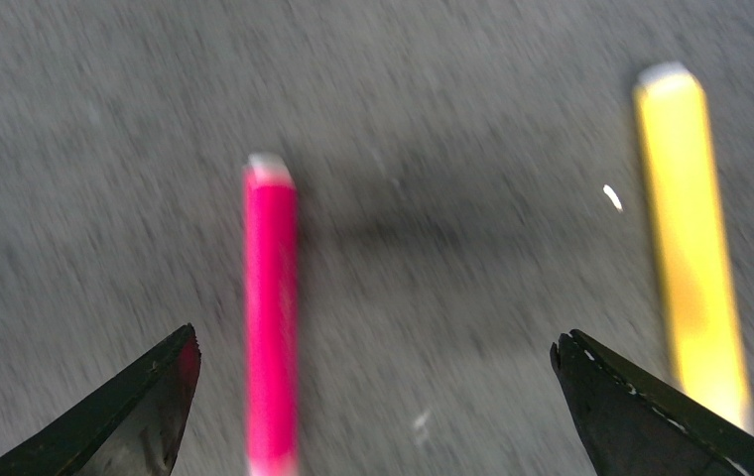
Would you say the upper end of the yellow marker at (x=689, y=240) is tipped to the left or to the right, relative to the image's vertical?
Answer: To the left
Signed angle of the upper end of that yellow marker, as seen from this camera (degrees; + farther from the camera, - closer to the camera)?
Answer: 1
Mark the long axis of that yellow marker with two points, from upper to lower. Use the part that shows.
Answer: (x=664, y=63) and (x=717, y=426)
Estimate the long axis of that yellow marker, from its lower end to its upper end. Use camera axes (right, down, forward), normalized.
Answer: (-0.09, -0.99, 0.08)
